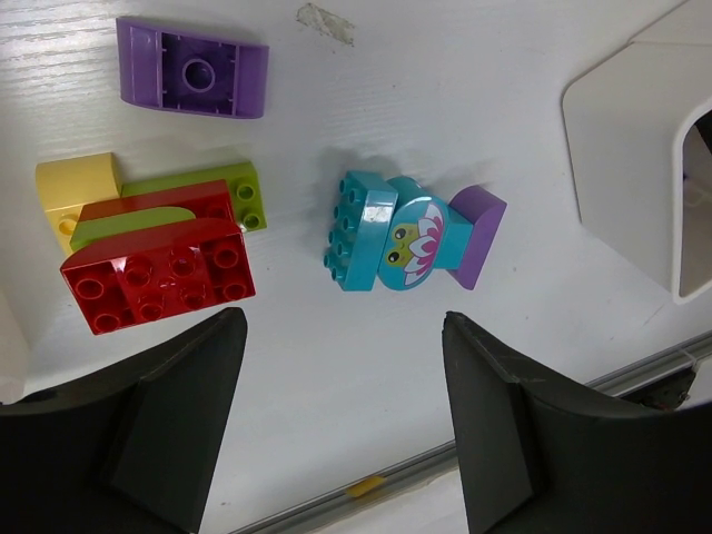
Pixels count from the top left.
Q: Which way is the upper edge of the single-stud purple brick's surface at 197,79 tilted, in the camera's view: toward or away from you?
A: Toward
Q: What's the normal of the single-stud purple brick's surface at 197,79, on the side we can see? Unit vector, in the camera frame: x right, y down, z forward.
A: x=0.39, y=0.50, z=-0.77
